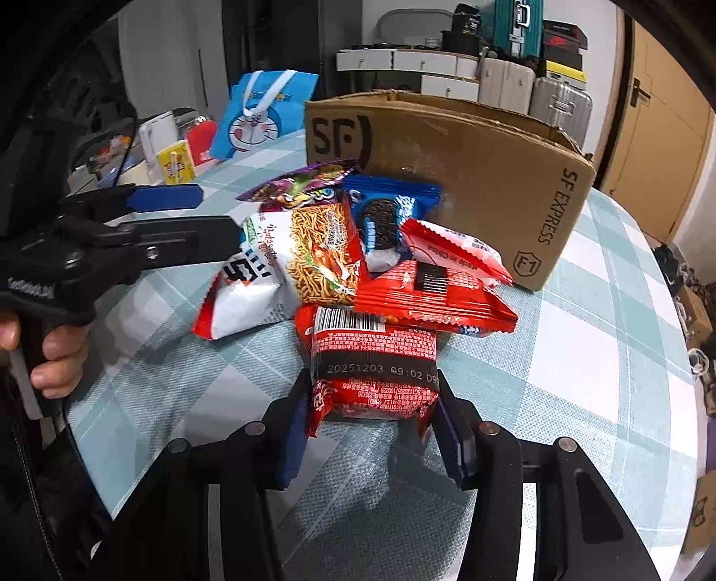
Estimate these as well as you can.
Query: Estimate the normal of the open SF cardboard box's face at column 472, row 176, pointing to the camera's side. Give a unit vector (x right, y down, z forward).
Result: [-0.53, 0.63, -0.57]
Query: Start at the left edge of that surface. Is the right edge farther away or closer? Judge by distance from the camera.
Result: closer
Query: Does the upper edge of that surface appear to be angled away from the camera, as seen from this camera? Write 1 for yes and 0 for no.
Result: 0
